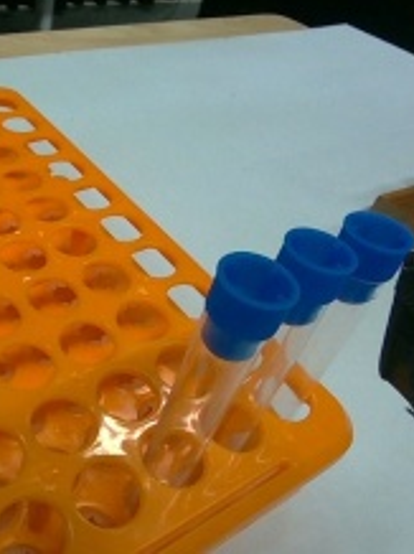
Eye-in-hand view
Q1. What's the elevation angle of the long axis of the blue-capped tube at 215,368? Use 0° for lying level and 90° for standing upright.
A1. 85 deg

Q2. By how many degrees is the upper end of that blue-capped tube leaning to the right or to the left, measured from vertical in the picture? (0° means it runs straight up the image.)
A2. Right by 26 deg

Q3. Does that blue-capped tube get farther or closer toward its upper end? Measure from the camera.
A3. Closer

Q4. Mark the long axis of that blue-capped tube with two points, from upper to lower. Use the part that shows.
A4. 267,259 and 160,480

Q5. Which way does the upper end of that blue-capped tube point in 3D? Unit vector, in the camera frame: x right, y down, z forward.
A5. x=0.25, y=-0.66, z=-0.71

